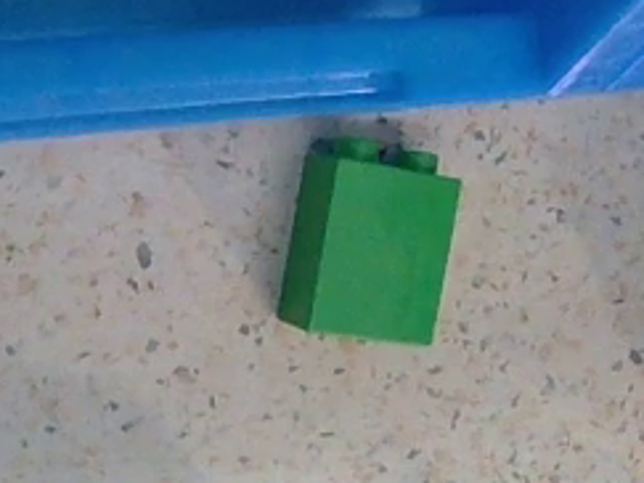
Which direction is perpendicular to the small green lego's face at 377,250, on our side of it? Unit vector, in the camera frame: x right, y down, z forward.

x=0.43, y=0.11, z=-0.89

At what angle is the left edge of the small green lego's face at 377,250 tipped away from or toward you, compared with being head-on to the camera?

toward me by 29 deg

